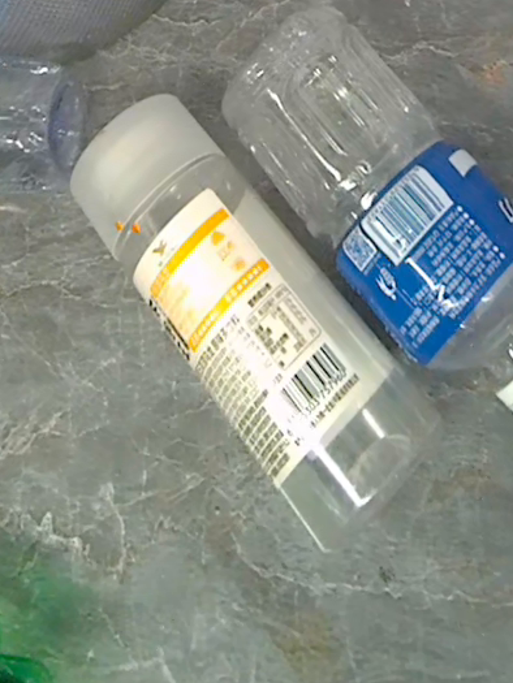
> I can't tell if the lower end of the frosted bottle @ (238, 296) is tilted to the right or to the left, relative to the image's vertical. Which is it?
Right.
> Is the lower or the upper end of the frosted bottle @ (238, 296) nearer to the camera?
Lower.
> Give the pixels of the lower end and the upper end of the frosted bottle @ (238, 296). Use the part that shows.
(384, 502) and (113, 120)
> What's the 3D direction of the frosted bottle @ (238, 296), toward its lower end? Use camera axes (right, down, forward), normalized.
(0.63, 0.77, -0.15)
